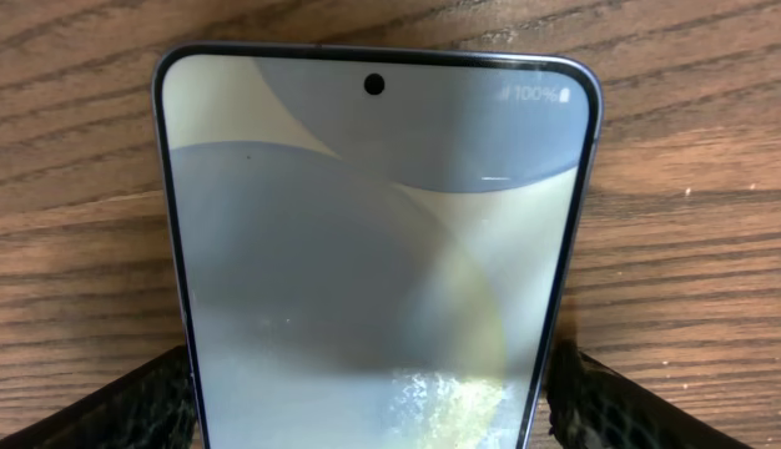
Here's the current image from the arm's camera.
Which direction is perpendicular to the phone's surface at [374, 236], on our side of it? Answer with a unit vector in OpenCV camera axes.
x=0.01, y=0.32, z=-0.95
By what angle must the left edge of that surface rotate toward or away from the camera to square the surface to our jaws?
0°.
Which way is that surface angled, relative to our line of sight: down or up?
Down.
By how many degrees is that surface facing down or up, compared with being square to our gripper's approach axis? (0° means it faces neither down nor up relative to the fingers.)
7° up.
